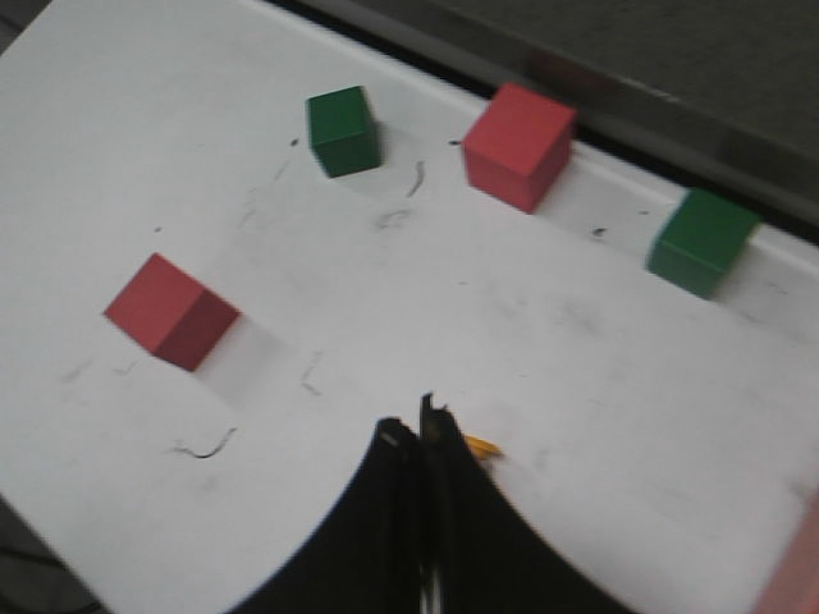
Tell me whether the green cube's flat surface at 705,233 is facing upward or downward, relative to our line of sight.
up
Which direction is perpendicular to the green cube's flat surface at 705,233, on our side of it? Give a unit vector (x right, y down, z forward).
(-0.25, -0.30, -0.92)
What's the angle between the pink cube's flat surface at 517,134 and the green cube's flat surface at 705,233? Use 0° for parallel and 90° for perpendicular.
2°
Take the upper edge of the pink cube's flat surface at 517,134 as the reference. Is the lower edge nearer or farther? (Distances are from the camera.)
nearer
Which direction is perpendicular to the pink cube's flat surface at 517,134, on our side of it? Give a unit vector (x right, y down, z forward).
(-0.22, -0.31, -0.92)
